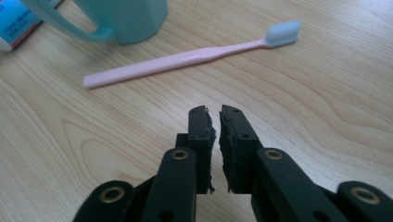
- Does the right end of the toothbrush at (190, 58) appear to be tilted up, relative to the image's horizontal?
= yes
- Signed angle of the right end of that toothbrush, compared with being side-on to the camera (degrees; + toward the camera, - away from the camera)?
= 0
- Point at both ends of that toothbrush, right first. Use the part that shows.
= (301, 34) and (83, 82)
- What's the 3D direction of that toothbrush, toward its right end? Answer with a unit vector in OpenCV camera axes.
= x=0.98, y=-0.21, z=-0.03
